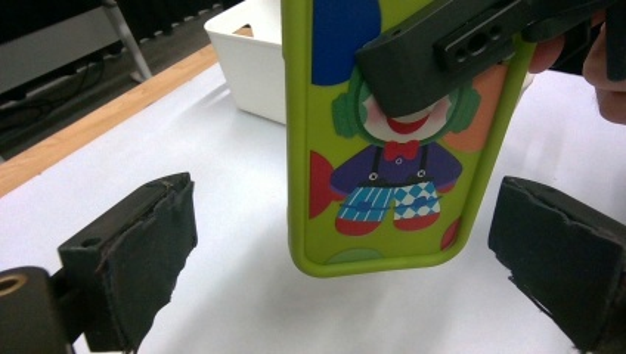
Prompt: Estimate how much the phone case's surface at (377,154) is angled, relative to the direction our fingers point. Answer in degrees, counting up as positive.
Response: -14

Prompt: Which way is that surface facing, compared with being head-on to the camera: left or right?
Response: Right.

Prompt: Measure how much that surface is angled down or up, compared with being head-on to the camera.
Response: Down by 28 deg.

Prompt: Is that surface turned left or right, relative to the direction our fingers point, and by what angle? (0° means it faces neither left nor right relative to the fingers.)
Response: Right by 8 deg.

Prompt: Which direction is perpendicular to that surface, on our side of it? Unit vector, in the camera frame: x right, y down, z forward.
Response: x=0.14, y=0.51, z=-0.85

